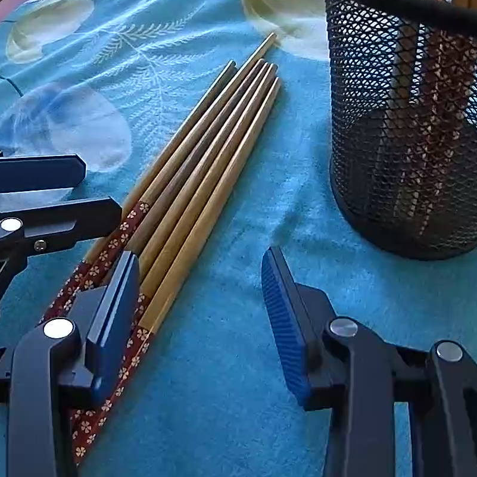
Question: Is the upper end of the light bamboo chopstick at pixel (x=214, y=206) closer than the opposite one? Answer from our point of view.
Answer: Nope.

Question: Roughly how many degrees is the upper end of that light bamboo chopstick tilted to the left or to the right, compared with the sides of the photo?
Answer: 28 degrees right.

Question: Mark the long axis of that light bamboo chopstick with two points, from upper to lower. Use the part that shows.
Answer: (x=280, y=79) and (x=146, y=331)

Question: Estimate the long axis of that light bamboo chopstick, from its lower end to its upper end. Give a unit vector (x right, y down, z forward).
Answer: (0.40, -0.84, 0.38)

